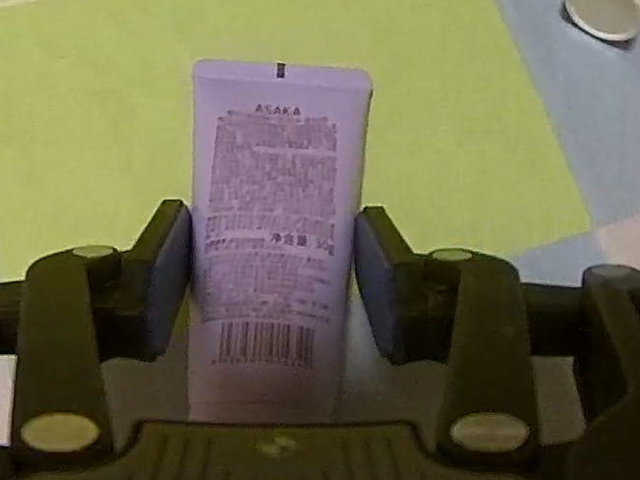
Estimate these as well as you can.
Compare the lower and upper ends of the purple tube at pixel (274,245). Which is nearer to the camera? upper
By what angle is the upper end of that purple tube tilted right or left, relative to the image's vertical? right by 4°
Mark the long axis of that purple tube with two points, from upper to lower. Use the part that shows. (287,64) and (259,425)
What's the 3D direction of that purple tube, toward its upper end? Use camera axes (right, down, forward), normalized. x=0.08, y=-0.96, z=-0.28
